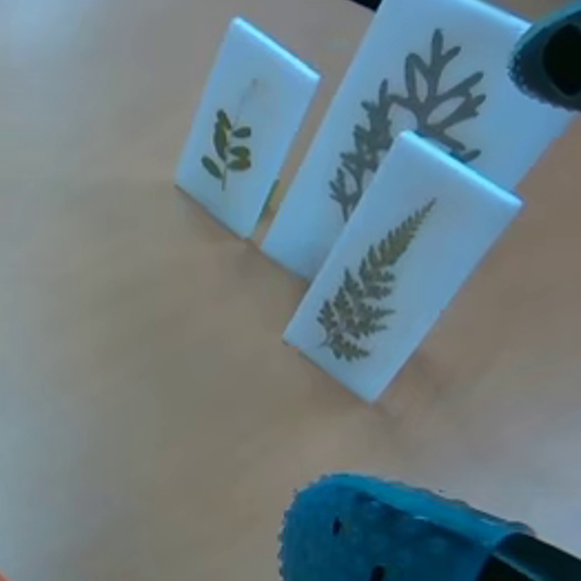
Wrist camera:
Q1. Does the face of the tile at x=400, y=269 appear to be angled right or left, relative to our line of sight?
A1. left

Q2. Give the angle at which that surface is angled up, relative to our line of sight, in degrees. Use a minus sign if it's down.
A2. -13

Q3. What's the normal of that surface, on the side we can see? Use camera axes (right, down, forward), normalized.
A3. [-0.56, 0.22, -0.80]

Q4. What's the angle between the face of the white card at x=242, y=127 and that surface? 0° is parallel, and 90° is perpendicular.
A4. 3 deg

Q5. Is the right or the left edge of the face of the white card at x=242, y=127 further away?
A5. left

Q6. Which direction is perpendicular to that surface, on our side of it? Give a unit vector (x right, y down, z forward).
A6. [-0.59, 0.18, -0.79]

